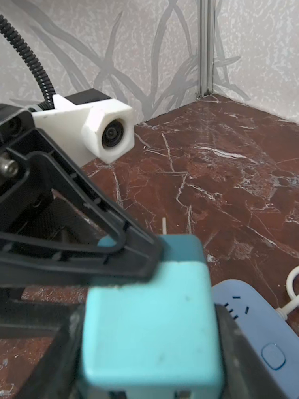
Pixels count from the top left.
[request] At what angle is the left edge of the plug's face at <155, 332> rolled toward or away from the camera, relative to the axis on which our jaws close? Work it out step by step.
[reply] Normal (right, down, forward): (-0.02, -0.60, -0.80)
Line between the fingertips: (1.00, -0.01, 0.02)
Result: 2° away.
